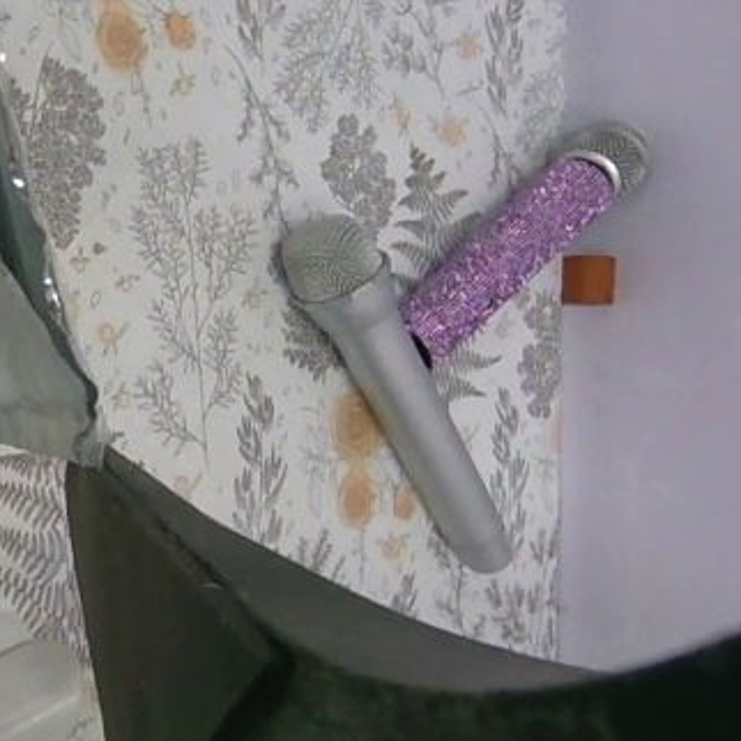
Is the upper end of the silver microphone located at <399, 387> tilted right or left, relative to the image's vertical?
Left
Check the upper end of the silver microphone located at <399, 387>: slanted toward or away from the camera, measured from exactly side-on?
Toward
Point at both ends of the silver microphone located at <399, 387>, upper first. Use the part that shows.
<307, 220> and <498, 570>
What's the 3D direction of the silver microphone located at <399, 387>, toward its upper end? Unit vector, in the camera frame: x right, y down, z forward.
[-0.37, -0.74, -0.55]
